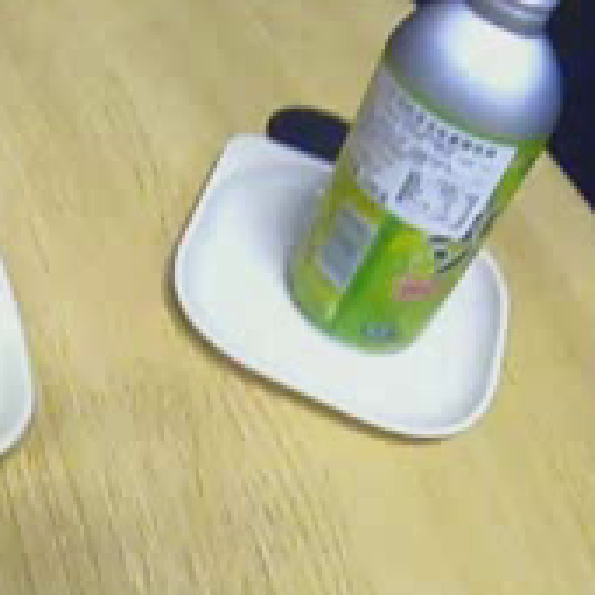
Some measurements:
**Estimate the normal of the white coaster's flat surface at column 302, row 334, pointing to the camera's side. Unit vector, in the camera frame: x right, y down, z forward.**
x=0.30, y=-0.65, z=-0.70

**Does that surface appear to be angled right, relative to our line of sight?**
Yes

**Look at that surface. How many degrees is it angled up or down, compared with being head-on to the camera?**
Up by 41°

